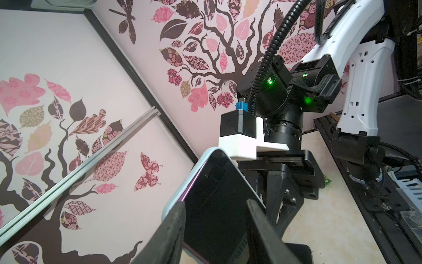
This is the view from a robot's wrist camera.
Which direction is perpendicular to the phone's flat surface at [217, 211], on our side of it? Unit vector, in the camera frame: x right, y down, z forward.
(0.62, -0.13, -0.78)

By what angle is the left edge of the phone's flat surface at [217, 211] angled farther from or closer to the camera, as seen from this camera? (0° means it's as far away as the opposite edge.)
Closer to the camera by 42°

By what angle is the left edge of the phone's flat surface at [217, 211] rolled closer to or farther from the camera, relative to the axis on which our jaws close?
Closer to the camera by 38°

